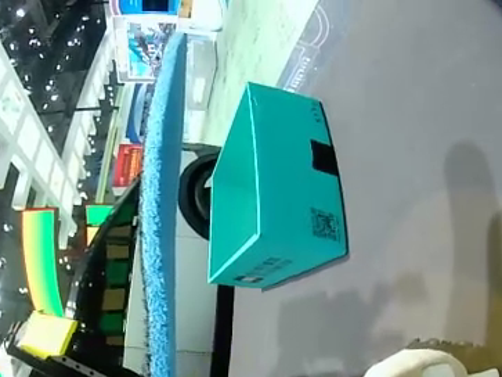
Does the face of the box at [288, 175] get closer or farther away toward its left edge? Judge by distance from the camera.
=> Closer.
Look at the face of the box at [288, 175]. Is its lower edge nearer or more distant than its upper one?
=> Nearer.
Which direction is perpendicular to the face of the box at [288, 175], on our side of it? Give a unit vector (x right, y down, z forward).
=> [0.32, -0.46, -0.83]
